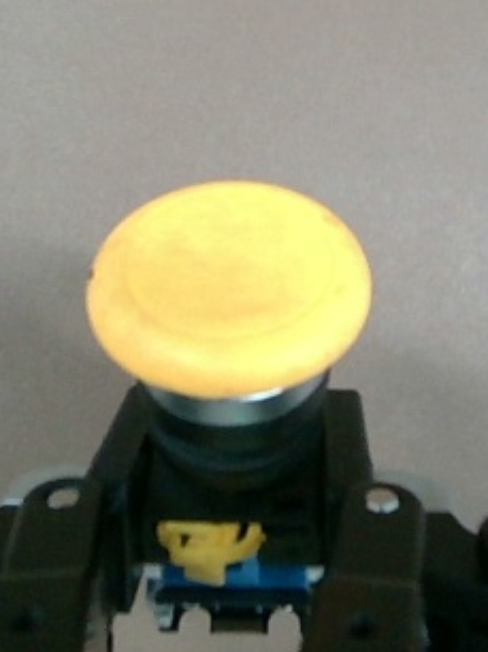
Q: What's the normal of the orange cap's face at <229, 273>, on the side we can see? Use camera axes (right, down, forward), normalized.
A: [-0.02, -0.60, -0.80]
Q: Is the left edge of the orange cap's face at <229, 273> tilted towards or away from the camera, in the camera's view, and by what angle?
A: 2 degrees away
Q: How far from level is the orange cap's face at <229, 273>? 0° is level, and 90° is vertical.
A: 40 degrees
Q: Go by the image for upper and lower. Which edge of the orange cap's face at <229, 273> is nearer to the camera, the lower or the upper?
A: Lower
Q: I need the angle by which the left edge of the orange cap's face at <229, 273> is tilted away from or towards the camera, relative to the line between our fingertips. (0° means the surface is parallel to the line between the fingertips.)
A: 2 degrees towards
